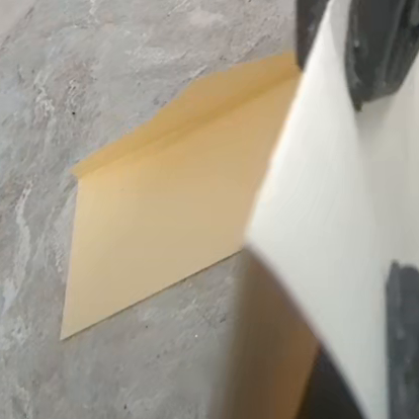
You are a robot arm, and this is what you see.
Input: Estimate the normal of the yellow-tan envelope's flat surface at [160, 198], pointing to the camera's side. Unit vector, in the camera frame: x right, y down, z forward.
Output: (-0.45, -0.53, -0.72)
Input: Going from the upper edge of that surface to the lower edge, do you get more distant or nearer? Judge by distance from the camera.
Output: Nearer.
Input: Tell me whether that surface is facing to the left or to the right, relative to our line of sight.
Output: To the left.
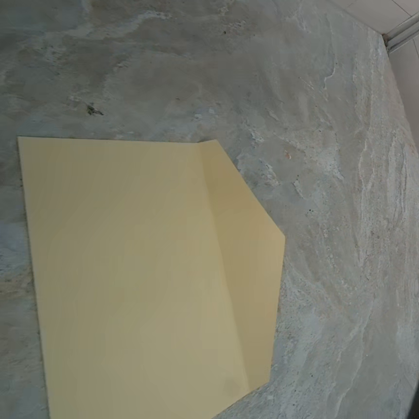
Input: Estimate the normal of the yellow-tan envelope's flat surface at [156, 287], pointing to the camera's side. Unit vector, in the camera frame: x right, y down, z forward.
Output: (0.46, -0.29, -0.84)
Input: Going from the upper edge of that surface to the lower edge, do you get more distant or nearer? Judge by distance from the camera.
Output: Nearer.
